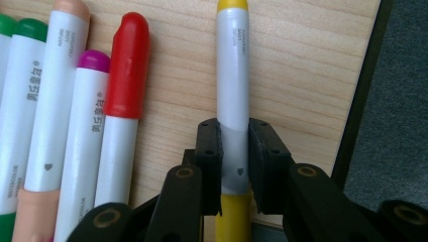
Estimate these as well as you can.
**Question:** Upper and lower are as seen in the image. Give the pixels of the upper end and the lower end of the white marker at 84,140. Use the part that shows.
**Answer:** 96,50 and 71,239

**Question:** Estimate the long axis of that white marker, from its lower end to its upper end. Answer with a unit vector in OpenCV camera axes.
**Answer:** x=0.14, y=-0.99, z=-0.02

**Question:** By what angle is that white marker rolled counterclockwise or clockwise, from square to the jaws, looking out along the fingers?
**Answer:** 8 deg CW

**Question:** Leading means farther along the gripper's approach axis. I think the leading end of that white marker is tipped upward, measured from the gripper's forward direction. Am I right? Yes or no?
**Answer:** yes

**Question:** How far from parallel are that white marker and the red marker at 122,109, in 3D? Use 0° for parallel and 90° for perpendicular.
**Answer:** 2 deg

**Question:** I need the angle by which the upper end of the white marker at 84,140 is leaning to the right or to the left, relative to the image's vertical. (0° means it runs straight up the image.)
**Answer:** 7 deg right

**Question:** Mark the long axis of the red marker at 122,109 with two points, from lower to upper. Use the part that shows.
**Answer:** 109,206 and 136,13

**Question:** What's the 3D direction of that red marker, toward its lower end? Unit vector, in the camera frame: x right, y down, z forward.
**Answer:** x=-0.16, y=0.98, z=0.06

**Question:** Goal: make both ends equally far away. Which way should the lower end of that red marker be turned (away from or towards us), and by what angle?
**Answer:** turn it 5 deg towards us

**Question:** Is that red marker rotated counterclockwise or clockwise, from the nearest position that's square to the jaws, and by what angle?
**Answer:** 9 deg CW

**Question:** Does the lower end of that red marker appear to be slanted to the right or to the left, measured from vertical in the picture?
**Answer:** left

